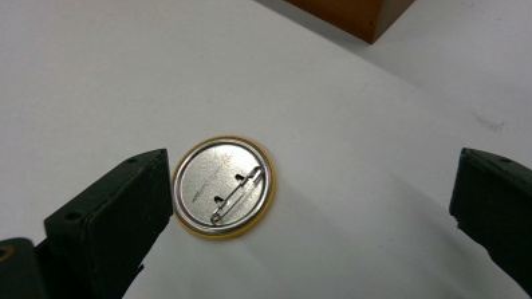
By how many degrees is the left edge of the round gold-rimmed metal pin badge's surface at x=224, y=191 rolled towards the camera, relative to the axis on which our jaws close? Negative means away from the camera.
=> -6
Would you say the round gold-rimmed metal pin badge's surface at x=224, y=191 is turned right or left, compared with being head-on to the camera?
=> Left.
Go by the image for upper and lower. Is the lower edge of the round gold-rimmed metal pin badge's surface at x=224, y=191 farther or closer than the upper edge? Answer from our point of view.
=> Closer.
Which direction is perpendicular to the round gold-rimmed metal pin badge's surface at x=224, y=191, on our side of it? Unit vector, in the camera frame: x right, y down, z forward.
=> x=-0.15, y=-0.42, z=-0.90
